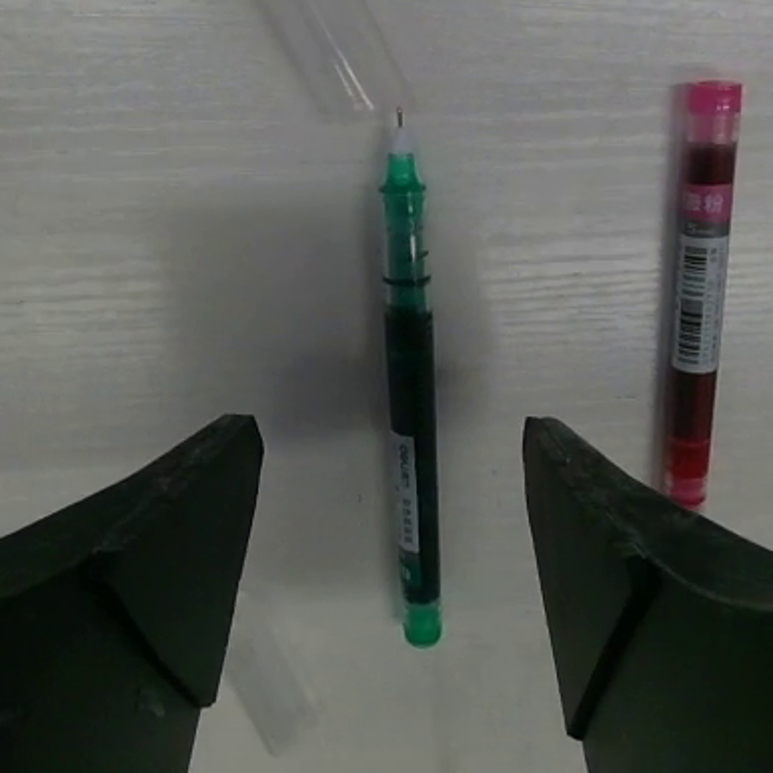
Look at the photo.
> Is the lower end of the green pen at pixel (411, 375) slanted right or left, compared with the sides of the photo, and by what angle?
2° right
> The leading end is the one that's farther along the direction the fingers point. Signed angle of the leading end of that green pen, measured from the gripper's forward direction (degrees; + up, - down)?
62
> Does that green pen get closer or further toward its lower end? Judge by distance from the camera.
Further
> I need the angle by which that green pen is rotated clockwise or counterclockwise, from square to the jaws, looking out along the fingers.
2° counterclockwise
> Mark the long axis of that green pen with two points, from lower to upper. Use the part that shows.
(422, 646) and (399, 111)
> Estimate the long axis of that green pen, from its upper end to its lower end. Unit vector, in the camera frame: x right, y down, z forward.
(0.05, 0.90, 0.43)
